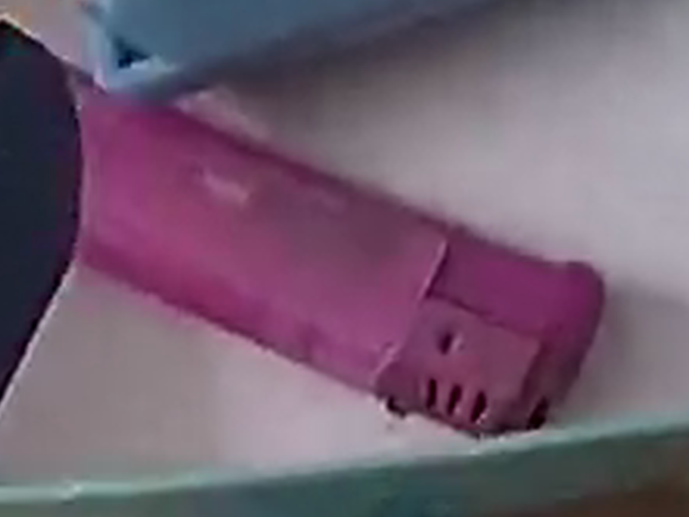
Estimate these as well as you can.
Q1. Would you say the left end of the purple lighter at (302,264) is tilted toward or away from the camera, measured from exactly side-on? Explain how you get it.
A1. Ends: left (31,131); right (579,383)
Axis, right to left (right, down, forward): [-0.82, -0.36, 0.45]
Result: Away from the camera.

